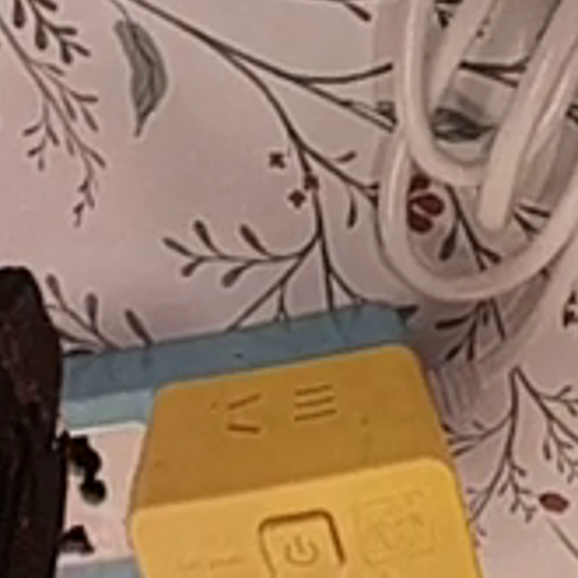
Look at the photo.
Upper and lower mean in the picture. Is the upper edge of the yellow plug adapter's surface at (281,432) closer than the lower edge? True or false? false
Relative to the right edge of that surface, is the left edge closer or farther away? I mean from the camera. farther away
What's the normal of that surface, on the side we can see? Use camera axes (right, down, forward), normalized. (-0.21, -0.92, -0.33)
